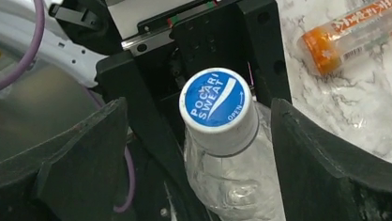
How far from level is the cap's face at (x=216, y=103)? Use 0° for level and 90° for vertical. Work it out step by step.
Normal (right, down, forward): x=-0.23, y=-0.28, z=-0.93
Up: x=-0.42, y=-0.34, z=-0.84
Result: 13 degrees
